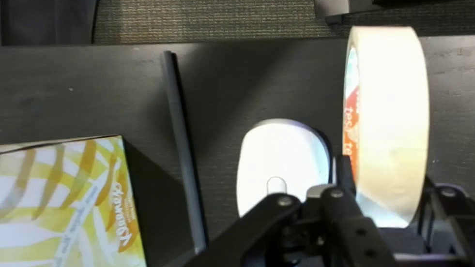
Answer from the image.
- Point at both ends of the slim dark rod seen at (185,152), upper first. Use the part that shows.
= (166,51) and (202,251)
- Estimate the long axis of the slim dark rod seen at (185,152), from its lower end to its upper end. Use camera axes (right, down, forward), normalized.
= [-0.15, -0.99, -0.04]
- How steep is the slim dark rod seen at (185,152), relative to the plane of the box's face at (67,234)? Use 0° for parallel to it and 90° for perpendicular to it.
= 2 degrees
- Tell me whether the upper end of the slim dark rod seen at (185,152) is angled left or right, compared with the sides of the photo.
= Left
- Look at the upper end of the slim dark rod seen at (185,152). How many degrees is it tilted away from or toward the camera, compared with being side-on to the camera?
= Toward the camera by 4 degrees
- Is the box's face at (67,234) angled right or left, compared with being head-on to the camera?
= Right
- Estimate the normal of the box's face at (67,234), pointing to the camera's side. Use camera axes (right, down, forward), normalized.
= [0.95, -0.11, -0.29]
